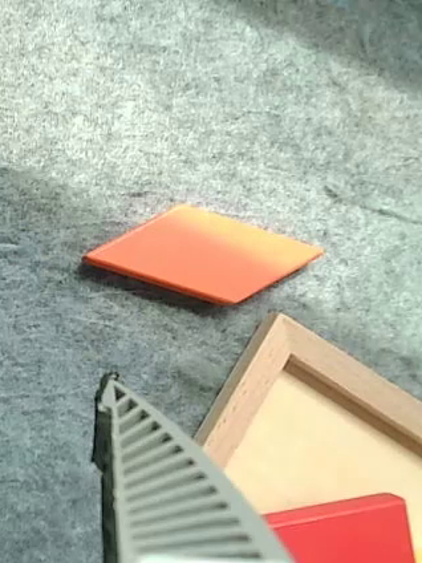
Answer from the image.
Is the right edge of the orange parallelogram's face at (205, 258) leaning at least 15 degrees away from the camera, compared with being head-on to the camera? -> Yes
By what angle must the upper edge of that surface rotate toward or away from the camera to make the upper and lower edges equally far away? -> Turn it 10 degrees toward the camera
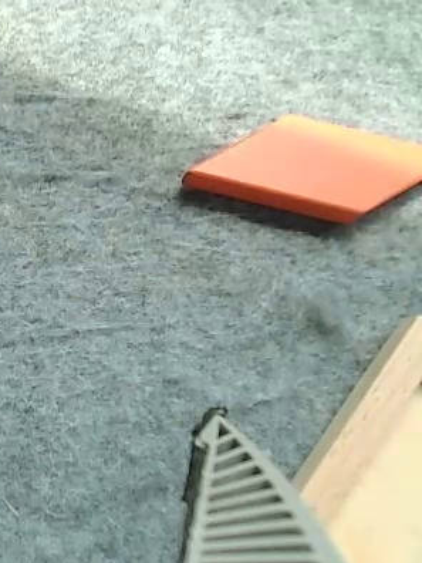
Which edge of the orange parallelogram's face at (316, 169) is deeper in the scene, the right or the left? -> The right edge
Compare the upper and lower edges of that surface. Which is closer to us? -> The lower edge
